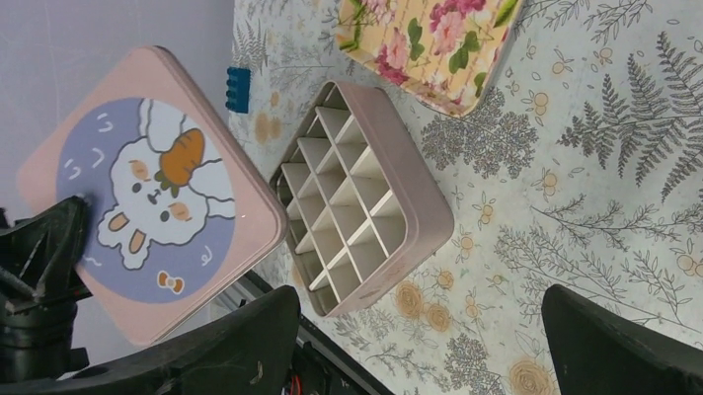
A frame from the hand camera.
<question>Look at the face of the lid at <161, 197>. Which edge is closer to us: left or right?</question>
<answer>The right edge</answer>
